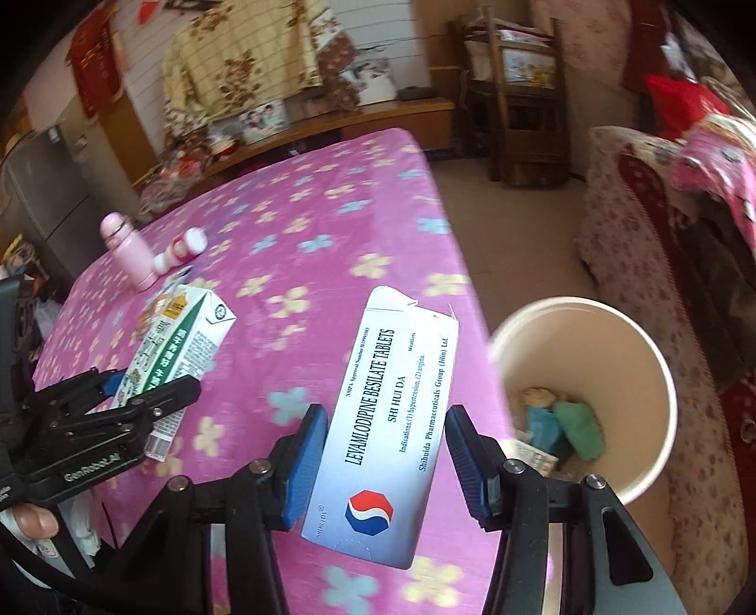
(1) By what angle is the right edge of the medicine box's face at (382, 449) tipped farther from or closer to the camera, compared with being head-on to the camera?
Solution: 3 degrees closer
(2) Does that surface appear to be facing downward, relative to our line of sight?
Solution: no
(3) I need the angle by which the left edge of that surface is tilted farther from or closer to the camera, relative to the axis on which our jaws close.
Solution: 3 degrees farther
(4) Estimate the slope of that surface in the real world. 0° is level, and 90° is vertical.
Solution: 10 degrees
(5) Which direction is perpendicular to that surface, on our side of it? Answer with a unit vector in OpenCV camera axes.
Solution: [-0.06, -0.60, -0.80]
